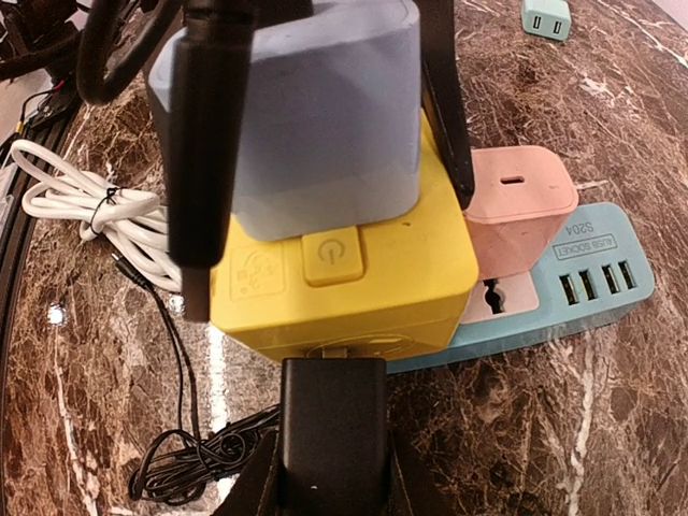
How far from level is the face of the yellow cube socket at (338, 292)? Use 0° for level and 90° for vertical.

3 deg

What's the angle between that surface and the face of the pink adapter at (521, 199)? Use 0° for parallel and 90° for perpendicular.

5 deg

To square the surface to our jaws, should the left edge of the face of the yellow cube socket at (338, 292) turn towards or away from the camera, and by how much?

turn it 10 deg towards the camera

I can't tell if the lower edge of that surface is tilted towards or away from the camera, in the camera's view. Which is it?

towards the camera

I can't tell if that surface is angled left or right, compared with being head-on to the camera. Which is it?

left

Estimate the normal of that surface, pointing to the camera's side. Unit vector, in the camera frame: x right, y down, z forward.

x=-0.15, y=-0.38, z=-0.91

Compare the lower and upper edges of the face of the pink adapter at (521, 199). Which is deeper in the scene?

the upper edge

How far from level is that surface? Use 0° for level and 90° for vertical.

3 deg

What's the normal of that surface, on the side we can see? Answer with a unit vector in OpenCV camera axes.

x=-0.10, y=-0.45, z=-0.89

